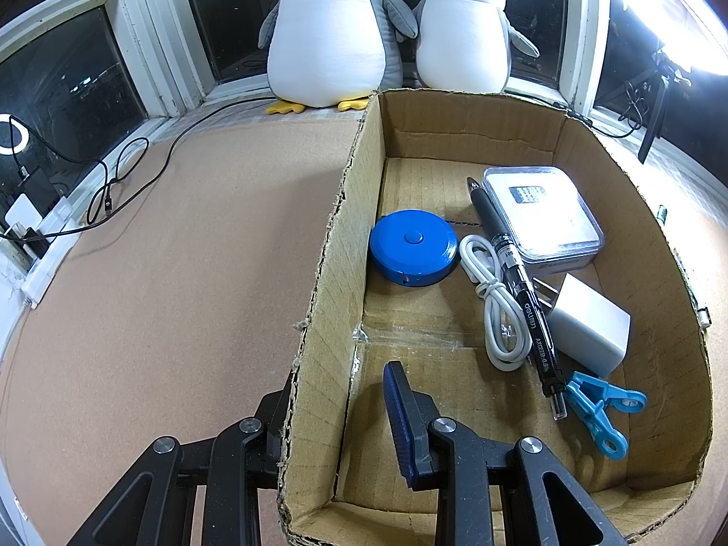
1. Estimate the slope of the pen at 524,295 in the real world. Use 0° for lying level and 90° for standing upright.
1 deg
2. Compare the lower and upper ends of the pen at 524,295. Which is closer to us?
the lower end
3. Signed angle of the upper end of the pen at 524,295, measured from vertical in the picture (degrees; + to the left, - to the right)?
21
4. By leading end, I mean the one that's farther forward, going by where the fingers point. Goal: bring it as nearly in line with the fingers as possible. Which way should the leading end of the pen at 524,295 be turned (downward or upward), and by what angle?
turn it downward by 41 deg
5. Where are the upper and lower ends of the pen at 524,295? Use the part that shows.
467,178 and 560,419
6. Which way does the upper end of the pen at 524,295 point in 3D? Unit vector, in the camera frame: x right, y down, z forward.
[-0.08, -0.80, 0.60]
